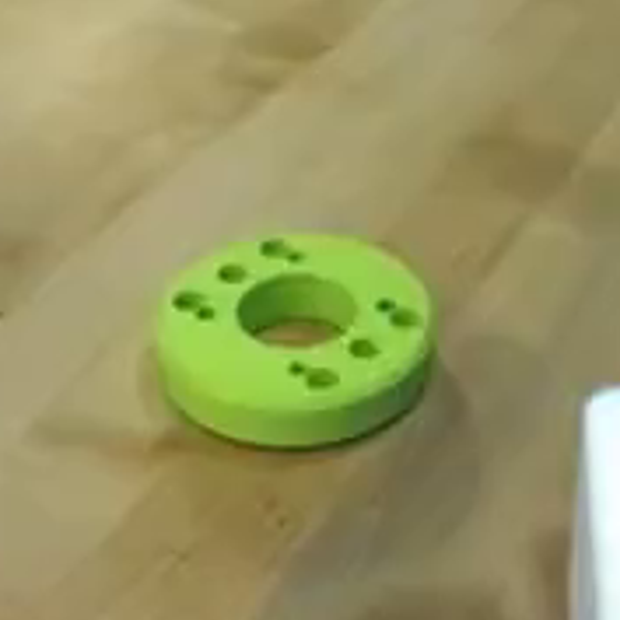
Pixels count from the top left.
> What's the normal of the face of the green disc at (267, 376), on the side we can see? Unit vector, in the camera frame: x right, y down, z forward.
(-0.03, -0.77, -0.64)
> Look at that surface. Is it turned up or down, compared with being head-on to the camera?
Up
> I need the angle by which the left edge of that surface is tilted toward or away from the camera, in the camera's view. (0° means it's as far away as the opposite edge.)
Away by 5 degrees
